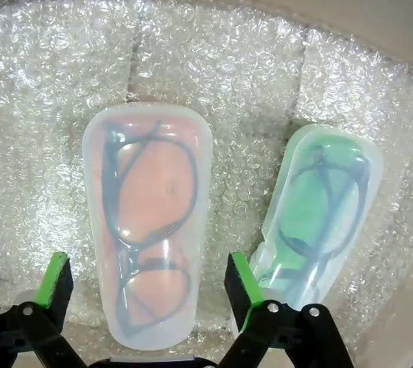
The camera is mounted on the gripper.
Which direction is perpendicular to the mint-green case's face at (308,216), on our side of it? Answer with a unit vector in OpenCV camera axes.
x=0.00, y=0.28, z=-0.96
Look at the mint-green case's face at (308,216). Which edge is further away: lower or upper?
The lower edge
